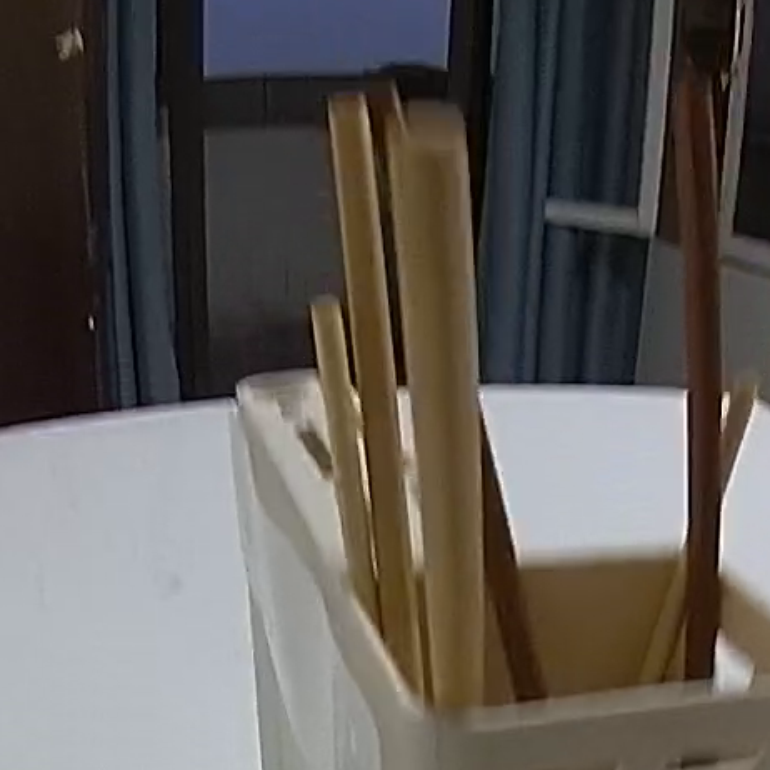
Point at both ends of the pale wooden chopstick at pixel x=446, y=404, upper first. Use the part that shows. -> x=423, y=105 and x=464, y=709
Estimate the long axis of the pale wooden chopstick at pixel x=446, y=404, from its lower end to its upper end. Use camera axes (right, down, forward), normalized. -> (-0.09, -0.83, -0.55)
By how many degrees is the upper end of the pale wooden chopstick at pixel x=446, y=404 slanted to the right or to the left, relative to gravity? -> To the left by 5°.
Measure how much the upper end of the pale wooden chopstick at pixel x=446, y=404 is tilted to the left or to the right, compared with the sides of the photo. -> To the left by 4°.
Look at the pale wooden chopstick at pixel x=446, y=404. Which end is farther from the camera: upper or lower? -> The lower end.
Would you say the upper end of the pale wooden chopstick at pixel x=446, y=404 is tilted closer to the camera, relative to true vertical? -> Yes.
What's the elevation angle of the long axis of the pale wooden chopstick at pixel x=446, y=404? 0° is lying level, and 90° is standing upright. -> 70°.
